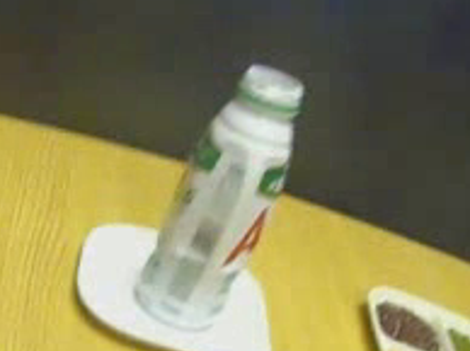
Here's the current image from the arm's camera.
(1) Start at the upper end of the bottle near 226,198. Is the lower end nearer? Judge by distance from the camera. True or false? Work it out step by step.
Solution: Ends: lower 165,323; upper 280,72
Axis, upper to lower (right, down, forward): x=-0.37, y=0.88, z=0.29
Result: false
